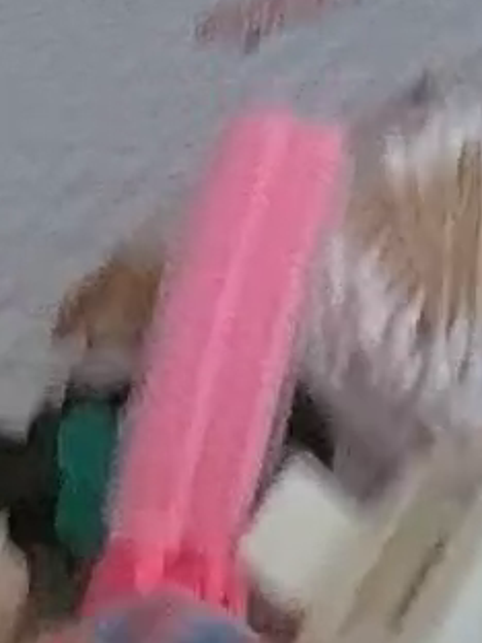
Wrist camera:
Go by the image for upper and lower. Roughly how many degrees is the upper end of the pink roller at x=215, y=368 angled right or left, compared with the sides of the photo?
15 degrees right
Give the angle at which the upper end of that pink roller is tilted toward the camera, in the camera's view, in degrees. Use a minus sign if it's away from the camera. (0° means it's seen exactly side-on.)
-15
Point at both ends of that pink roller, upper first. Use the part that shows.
x=293, y=115 and x=154, y=627
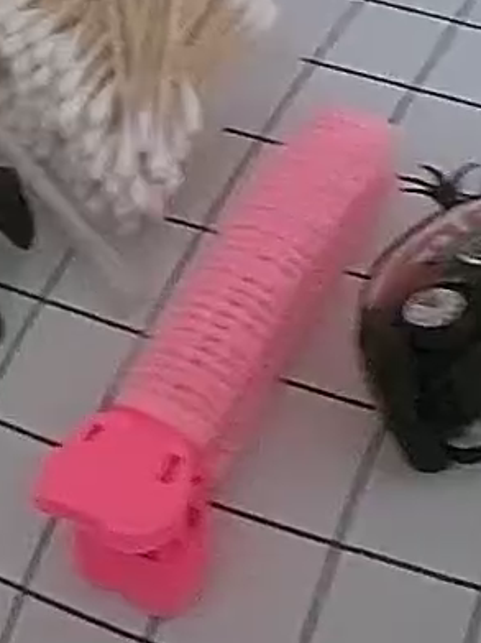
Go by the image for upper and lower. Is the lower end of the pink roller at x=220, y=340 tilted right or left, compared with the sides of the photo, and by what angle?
31 degrees left
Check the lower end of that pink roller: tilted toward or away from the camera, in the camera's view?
toward the camera
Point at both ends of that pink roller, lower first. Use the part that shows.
x=93, y=581 and x=373, y=113
